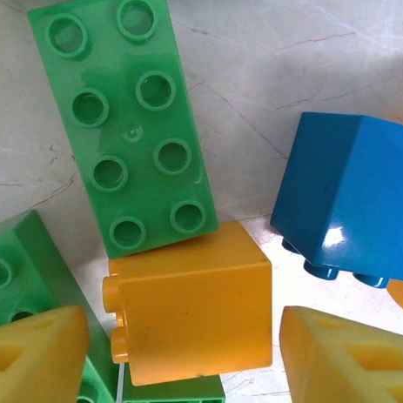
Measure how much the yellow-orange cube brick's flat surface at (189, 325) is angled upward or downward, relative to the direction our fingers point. Up by 12 degrees.
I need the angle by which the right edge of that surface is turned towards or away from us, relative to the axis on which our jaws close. Away by 5 degrees.
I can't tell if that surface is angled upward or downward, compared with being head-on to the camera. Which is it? Down.
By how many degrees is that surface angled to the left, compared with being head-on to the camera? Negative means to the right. -8
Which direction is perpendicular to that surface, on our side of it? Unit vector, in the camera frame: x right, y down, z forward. (0.15, 0.26, -0.95)
